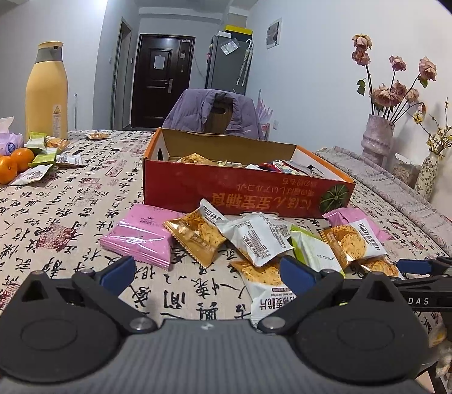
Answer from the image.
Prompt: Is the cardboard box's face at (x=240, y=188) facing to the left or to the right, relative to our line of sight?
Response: right

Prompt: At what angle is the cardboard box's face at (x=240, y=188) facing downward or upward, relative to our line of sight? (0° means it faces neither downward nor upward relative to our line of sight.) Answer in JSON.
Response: {"direction": "down", "degrees": 30}

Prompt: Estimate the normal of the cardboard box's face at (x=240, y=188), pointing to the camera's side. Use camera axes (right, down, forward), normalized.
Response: x=0.17, y=0.51, z=-0.84

